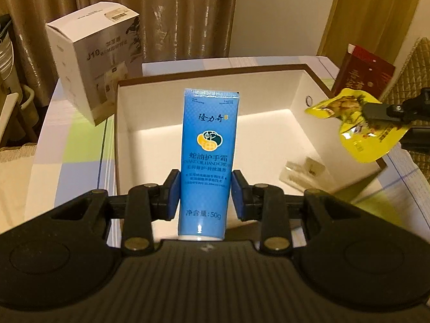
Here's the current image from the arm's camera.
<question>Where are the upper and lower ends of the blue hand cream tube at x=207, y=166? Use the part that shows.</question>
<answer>x=214, y=90 and x=199, y=241</answer>
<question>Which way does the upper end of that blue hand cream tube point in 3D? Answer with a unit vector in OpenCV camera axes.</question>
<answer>[0.10, -0.98, -0.17]</answer>
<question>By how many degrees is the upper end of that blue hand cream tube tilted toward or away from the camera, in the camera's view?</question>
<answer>toward by 12 degrees</answer>
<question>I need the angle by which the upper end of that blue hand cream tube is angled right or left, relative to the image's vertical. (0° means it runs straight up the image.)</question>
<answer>right by 6 degrees</answer>
